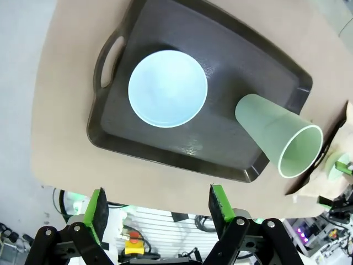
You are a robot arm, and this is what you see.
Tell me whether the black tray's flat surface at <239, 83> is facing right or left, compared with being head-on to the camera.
right
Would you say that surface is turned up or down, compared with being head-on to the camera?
down
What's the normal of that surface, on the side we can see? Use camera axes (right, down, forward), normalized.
(0.18, 0.46, -0.87)
